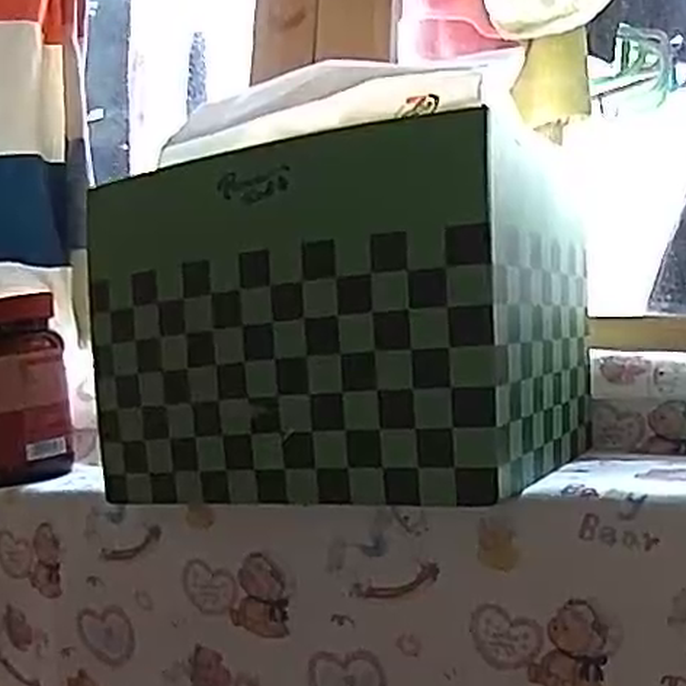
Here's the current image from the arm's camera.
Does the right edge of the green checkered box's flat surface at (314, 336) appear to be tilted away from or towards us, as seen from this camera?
towards
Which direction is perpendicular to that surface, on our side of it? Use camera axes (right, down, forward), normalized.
x=-0.48, y=0.05, z=-0.88
